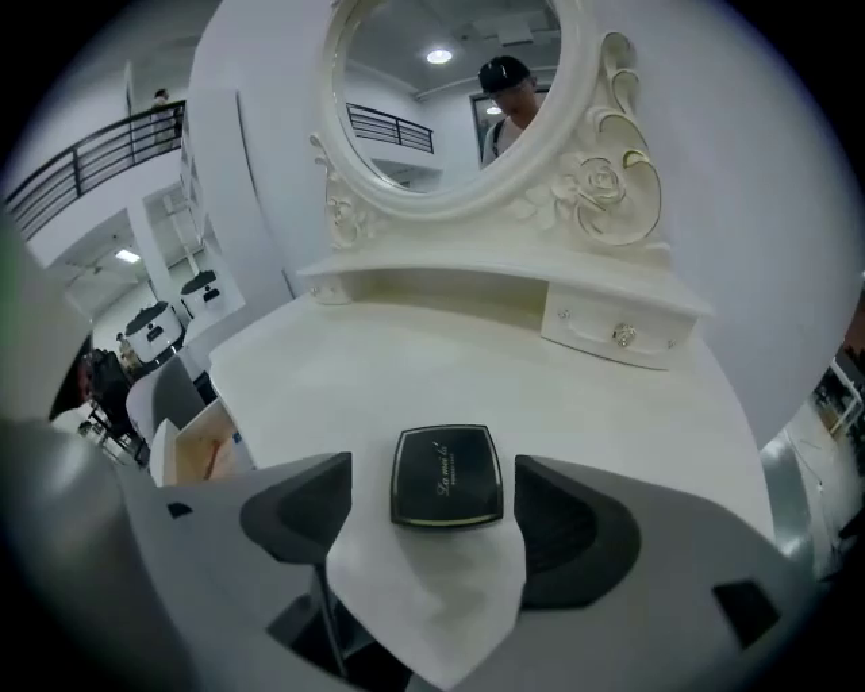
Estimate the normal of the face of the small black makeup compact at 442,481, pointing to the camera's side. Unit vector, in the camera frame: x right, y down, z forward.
[-0.13, -0.81, -0.57]
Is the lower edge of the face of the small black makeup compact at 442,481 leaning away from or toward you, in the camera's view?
Toward me
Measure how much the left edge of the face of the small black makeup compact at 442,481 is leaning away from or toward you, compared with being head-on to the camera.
Away from me by 5 degrees
